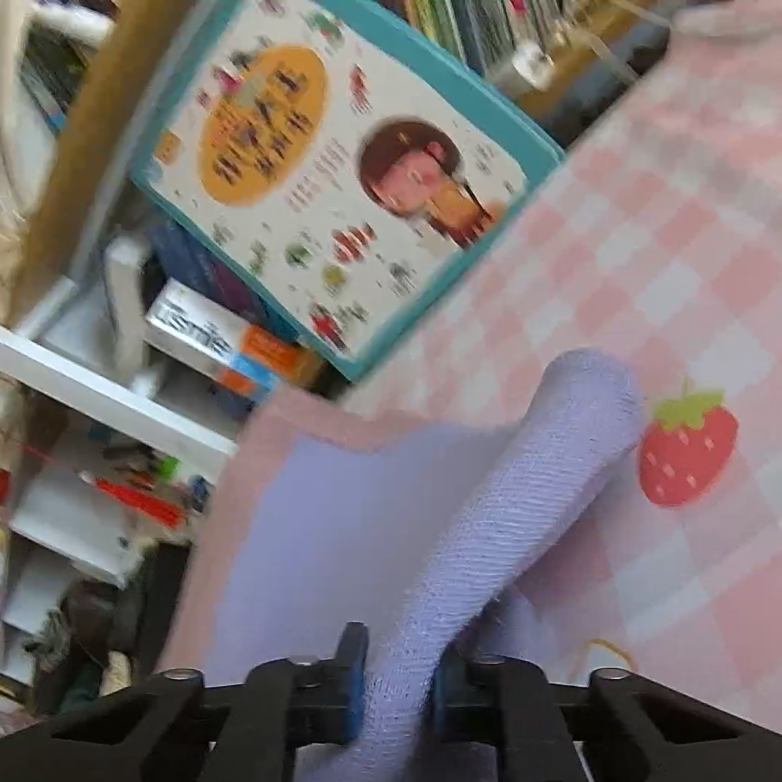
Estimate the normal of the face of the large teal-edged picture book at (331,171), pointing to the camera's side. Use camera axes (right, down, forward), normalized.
x=-0.35, y=0.42, z=-0.84
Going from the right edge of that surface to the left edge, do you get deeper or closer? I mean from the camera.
Deeper.
